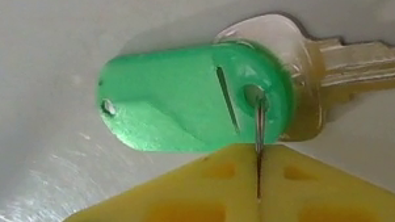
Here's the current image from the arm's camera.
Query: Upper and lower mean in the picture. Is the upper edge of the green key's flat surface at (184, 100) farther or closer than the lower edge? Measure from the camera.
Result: closer
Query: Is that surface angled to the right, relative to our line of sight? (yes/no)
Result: no
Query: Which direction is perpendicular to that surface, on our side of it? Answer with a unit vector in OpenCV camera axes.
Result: [-0.55, 0.42, -0.72]
